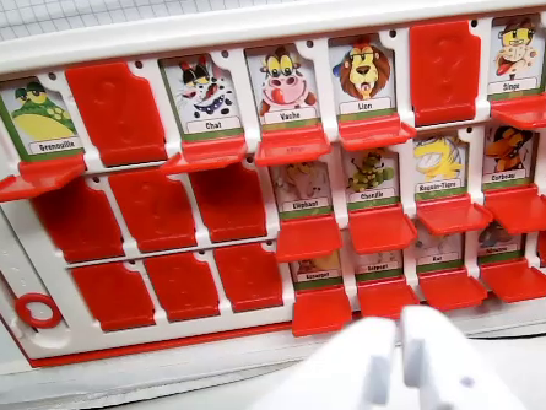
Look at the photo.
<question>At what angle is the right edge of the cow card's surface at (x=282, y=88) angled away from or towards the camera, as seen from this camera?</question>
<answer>2° towards.</answer>
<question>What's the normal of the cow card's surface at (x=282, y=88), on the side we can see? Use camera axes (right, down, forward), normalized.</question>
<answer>x=-0.05, y=0.37, z=-0.93</answer>
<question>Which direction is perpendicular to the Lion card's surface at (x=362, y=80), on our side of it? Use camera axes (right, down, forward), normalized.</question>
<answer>x=-0.04, y=0.38, z=-0.92</answer>
